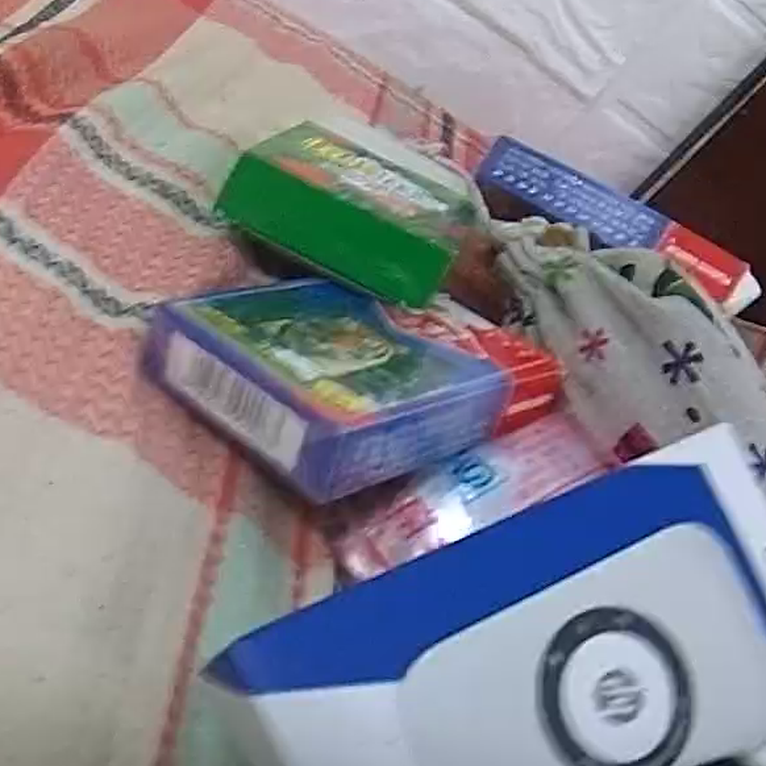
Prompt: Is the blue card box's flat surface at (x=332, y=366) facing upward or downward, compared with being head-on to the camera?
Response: upward

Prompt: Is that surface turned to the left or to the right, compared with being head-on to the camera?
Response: to the right

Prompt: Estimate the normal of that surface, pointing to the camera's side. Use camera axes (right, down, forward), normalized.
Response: x=0.30, y=-0.84, z=-0.45

